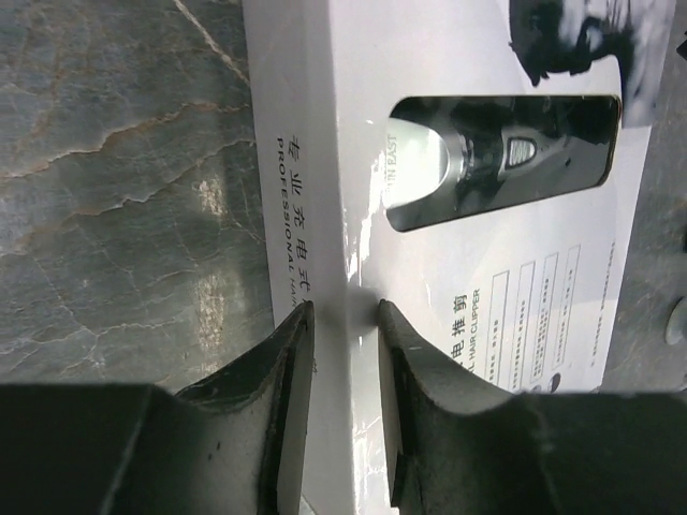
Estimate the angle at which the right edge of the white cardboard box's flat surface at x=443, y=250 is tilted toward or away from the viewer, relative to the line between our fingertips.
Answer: 34° away from the viewer
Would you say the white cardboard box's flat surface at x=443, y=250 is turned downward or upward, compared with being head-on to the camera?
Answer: downward
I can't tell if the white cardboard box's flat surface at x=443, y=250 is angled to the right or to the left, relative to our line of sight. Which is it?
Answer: to the right
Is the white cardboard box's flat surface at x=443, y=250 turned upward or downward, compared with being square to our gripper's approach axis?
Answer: upward
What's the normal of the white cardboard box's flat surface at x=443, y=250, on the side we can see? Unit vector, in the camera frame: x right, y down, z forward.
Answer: x=0.55, y=0.25, z=-0.80
